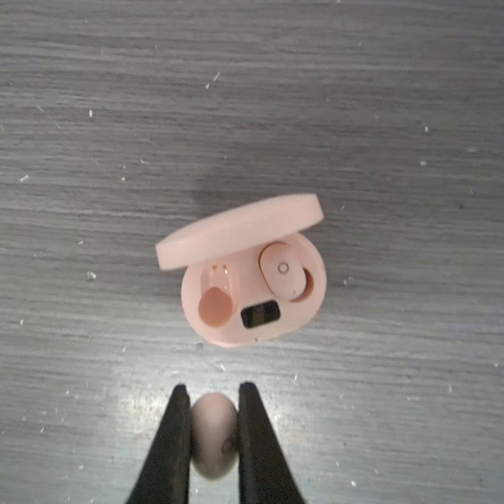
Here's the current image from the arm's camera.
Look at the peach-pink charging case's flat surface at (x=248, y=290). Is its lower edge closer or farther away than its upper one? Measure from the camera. farther away
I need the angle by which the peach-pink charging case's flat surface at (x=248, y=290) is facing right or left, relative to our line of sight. left by 2 degrees
